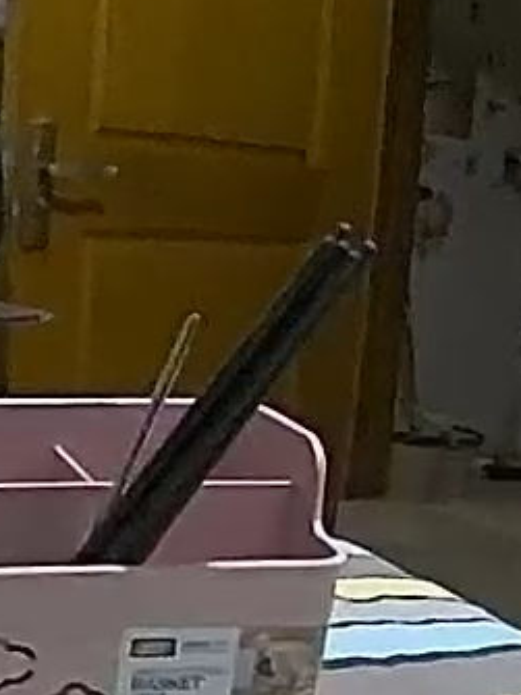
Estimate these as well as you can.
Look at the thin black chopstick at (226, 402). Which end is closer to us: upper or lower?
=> Upper
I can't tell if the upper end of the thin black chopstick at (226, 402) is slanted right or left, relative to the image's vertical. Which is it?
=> Right
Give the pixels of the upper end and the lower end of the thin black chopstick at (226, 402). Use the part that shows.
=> (359, 234) and (95, 573)
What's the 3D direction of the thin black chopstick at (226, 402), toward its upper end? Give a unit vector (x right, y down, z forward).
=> x=0.61, y=-0.79, z=-0.11
